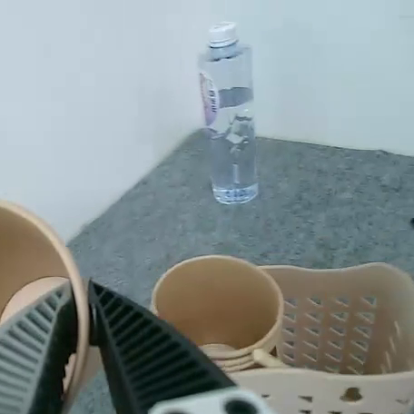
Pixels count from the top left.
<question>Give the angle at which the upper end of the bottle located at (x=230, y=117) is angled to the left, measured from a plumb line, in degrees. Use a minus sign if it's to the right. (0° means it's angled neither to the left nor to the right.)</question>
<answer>-2</answer>
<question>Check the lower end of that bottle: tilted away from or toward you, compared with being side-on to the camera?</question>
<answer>away</answer>
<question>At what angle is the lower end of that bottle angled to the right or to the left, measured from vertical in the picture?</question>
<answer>right by 4 deg</answer>
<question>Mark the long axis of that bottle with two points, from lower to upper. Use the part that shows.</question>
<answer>(x=236, y=203) and (x=223, y=22)</answer>
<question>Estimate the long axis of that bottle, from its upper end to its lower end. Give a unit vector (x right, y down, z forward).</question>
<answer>[0.10, 0.81, 0.58]</answer>
